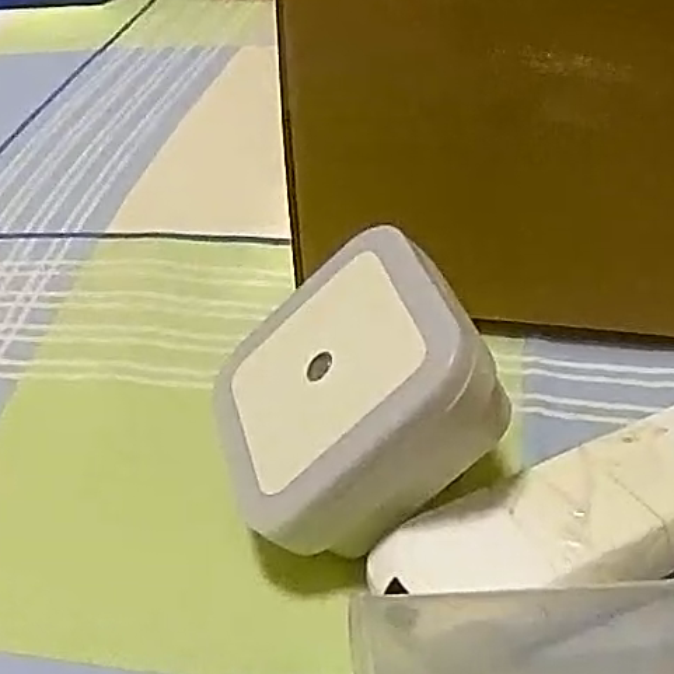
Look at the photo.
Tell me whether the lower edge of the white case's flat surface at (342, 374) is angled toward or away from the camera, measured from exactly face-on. toward the camera
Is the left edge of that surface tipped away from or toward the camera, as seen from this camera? away from the camera
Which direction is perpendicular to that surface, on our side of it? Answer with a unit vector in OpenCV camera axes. [-0.64, -0.51, -0.57]
